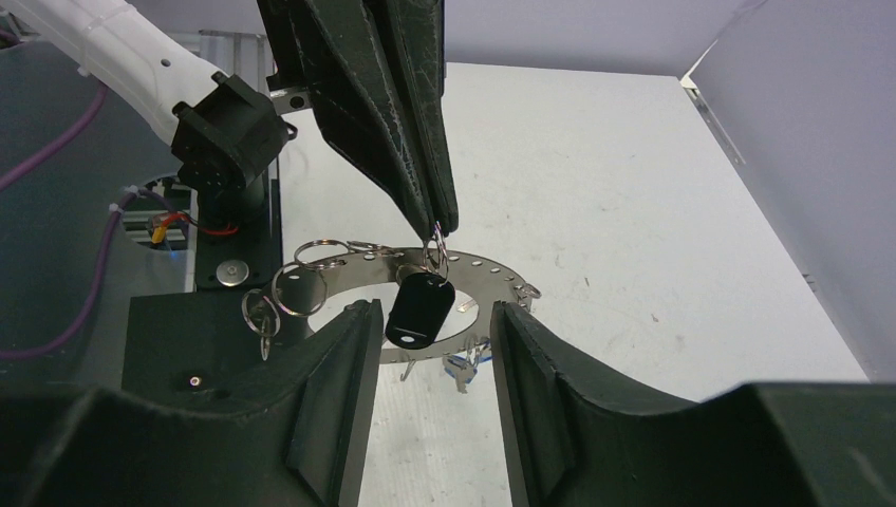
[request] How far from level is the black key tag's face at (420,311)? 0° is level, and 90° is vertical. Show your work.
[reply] Normal (right, down, forward): [0.03, 0.03, -1.00]
Up: [0.25, -0.51, -0.83]
Result: 35 deg
